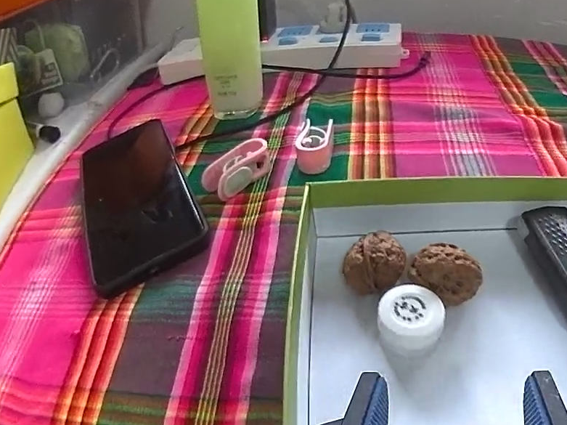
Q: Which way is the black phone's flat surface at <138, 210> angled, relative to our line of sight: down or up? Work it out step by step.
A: Normal (right, down, forward): [-0.15, -0.73, -0.66]
Result: up
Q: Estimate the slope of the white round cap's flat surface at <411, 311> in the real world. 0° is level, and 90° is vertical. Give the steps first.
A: Normal (right, down, forward): [-0.11, -0.76, -0.64]
Up: [-0.17, -0.77, -0.62]
Result: 3°
